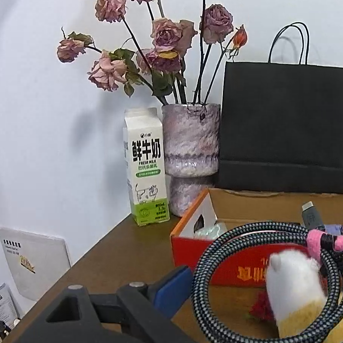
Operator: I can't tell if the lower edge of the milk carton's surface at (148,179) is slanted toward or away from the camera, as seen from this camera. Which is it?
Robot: Away
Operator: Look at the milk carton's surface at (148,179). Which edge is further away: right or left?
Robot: Right
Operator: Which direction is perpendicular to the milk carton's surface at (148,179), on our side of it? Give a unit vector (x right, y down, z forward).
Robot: (0.29, 0.18, -0.94)
